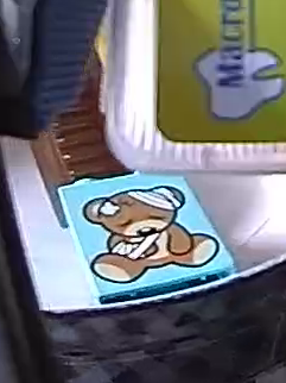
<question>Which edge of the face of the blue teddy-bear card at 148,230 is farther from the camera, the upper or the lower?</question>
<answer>the upper edge</answer>
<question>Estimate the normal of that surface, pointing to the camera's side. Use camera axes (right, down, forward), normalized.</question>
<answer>[-0.07, -0.69, -0.72]</answer>
